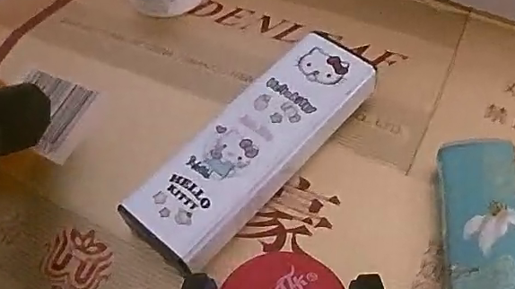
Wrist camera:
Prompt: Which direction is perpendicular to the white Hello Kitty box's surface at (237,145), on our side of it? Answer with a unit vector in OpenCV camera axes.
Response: [-0.06, -0.56, -0.83]

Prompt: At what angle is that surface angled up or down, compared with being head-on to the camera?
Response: Up by 34 deg

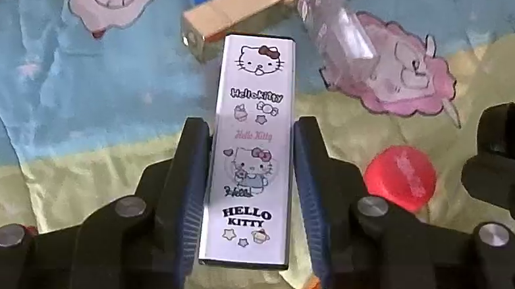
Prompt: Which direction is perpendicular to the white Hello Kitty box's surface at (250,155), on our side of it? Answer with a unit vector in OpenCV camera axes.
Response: [0.13, -0.31, -0.94]

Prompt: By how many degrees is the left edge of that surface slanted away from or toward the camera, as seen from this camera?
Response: Toward by 7 deg

